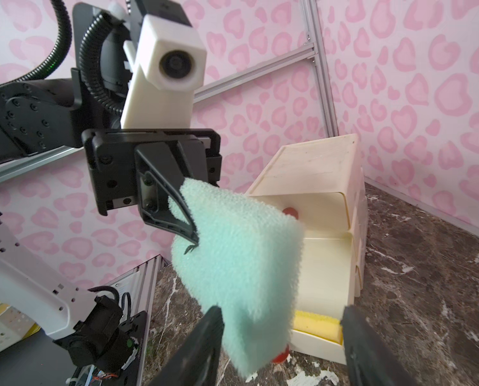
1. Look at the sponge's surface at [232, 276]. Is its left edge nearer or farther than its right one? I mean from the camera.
Farther.
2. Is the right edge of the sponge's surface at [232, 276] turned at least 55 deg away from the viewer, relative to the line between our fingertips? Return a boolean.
False
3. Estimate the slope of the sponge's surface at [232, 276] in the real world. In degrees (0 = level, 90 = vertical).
57 deg.
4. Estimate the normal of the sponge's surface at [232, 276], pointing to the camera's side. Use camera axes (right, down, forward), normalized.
[-0.82, 0.03, -0.57]
